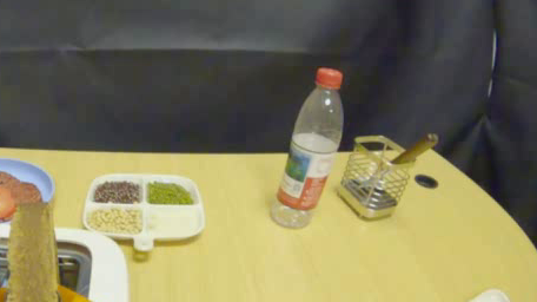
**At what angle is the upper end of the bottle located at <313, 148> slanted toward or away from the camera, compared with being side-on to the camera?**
Toward the camera by 15°

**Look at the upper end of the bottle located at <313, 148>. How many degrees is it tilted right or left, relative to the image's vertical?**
Right by 15°

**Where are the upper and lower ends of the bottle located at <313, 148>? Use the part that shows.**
<329, 68> and <286, 227>

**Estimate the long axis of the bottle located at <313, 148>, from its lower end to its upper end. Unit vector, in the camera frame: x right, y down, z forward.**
[0.21, -0.94, -0.28]

